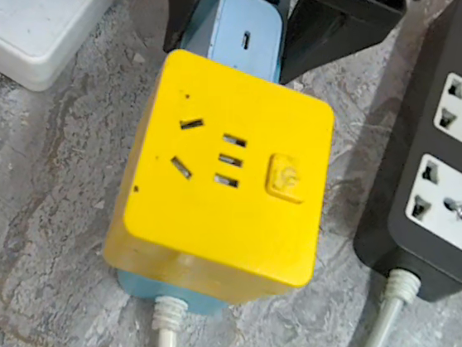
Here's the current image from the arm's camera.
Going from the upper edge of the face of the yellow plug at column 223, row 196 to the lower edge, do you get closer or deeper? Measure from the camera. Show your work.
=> Normal (right, down, forward): (0.27, -0.26, -0.93)
Result: Closer.
